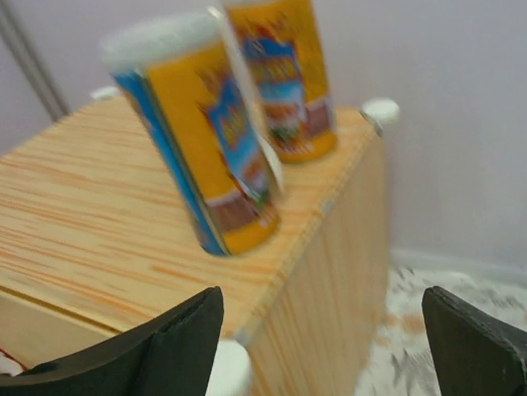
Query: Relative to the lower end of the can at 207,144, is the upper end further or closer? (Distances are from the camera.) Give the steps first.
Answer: Ends: upper 155,19; lower 250,248
Axis, lower to upper (right, down, forward): x=-0.28, y=-0.81, z=-0.52
Result: closer
